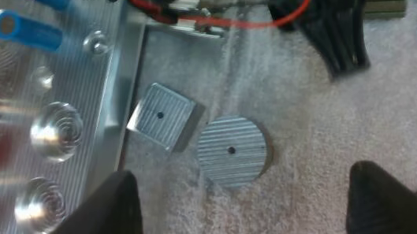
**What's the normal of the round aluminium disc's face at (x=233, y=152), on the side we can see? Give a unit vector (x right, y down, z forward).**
x=-0.28, y=-0.02, z=-0.96

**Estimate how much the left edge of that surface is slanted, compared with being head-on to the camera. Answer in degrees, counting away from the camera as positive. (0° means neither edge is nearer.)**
13

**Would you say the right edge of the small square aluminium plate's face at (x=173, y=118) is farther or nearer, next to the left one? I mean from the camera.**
Nearer.

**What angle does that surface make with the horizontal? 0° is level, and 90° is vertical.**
1 degree.

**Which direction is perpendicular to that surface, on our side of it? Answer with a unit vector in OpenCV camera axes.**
x=-0.29, y=-0.01, z=-0.96

